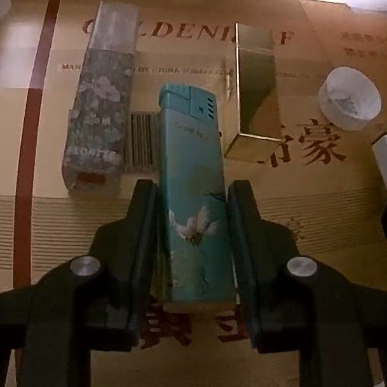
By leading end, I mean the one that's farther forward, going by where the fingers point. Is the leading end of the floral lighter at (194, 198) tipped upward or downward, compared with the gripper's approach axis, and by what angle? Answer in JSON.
{"direction": "up", "degrees": 36}

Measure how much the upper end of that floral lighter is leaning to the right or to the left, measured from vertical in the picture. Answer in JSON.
{"direction": "left", "degrees": 5}

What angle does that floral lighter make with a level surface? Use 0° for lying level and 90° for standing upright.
0°

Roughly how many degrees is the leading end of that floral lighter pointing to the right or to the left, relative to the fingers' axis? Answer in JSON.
{"direction": "left", "degrees": 5}

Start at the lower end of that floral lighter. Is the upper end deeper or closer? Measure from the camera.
deeper

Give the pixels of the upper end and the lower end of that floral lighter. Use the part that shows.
(185, 82) and (203, 312)

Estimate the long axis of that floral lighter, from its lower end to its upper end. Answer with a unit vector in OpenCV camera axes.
x=-0.07, y=-0.92, z=0.39

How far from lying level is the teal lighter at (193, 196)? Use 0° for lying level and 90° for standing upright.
0°

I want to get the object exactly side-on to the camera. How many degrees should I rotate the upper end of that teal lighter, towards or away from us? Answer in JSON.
{"turn": "towards", "degrees": 25}

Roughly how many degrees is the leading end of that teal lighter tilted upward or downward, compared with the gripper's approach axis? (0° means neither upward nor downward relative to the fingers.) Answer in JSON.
{"direction": "up", "degrees": 36}

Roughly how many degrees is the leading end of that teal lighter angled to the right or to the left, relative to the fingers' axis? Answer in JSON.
{"direction": "left", "degrees": 5}

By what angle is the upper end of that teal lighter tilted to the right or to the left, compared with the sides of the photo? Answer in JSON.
{"direction": "left", "degrees": 4}

